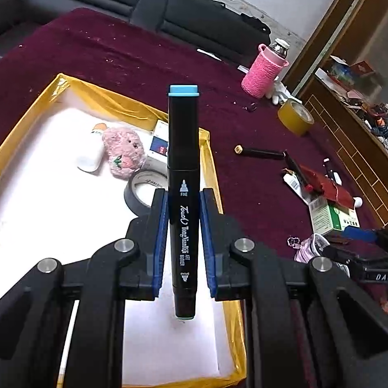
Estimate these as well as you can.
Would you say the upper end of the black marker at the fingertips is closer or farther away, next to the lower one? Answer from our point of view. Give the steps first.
Ends: upper (182,84); lower (186,320)
Axis, lower to upper (right, down, forward): (0.00, -0.92, -0.40)
Result: Closer
